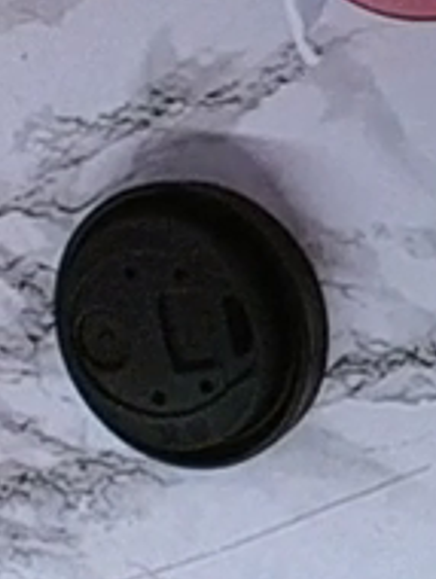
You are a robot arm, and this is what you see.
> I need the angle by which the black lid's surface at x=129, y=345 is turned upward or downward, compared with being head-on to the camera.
9° down
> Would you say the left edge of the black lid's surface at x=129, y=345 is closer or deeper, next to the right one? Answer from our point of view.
Deeper
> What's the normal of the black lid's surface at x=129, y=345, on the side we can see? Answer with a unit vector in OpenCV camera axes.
[-0.41, 0.09, -0.91]
